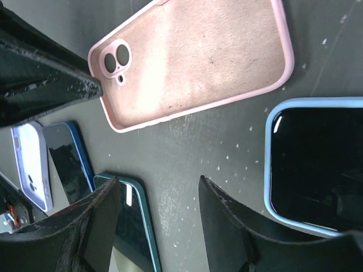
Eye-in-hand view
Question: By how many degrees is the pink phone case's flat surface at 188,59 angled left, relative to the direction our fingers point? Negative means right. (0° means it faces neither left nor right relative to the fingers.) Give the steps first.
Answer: Normal (right, down, forward): x=-0.54, y=0.26, z=-0.80
Fingers: x=-0.05, y=-0.73, z=0.68
Result: 40

